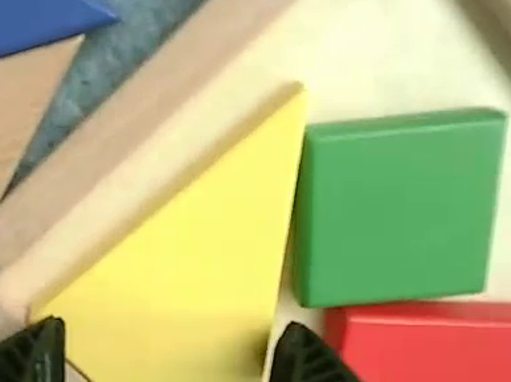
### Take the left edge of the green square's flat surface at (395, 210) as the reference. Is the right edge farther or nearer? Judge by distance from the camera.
Farther

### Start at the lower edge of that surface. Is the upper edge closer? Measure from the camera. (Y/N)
Y

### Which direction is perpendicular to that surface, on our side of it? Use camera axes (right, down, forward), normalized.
[0.20, 0.29, -0.94]

